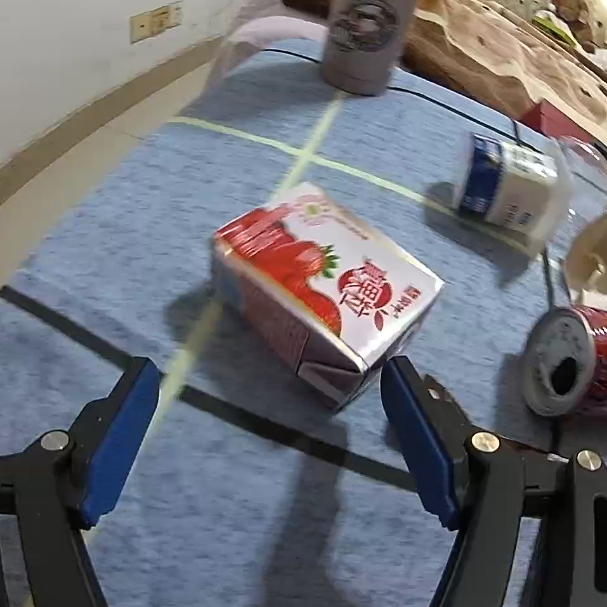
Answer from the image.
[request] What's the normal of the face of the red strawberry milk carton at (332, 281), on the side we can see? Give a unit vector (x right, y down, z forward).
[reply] x=0.15, y=-0.52, z=-0.84
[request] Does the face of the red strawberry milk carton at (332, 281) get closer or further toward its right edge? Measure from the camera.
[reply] further
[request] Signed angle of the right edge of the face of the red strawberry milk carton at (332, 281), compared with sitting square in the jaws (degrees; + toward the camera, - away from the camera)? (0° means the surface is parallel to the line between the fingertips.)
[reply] -4
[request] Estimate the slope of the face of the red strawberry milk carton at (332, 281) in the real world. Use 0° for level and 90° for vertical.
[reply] 3°
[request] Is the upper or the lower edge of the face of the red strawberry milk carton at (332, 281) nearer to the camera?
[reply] the lower edge
